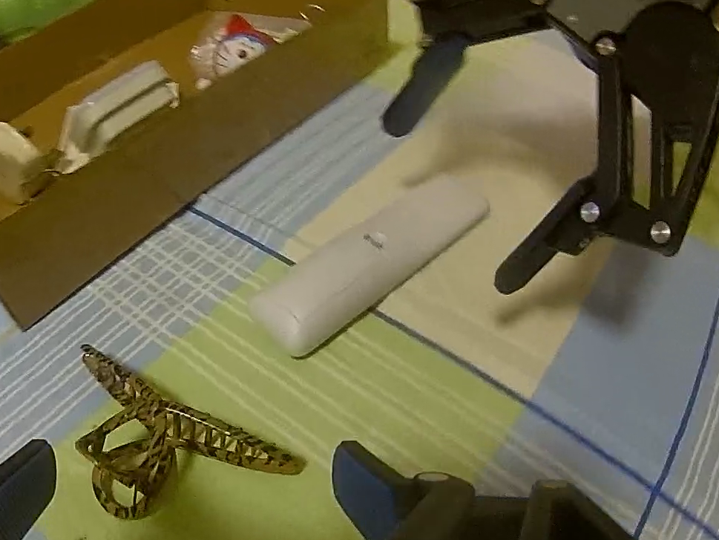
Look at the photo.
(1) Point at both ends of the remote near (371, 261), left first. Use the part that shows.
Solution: (267, 338) and (474, 182)
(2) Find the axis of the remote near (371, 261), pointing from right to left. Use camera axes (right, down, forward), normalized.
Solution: x=-0.67, y=0.50, z=-0.55
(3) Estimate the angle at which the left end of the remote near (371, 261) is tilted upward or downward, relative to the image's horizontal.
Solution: 37° downward.
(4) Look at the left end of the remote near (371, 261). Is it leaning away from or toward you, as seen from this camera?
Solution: Toward me.
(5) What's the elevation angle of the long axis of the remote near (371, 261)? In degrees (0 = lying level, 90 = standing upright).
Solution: 3°.
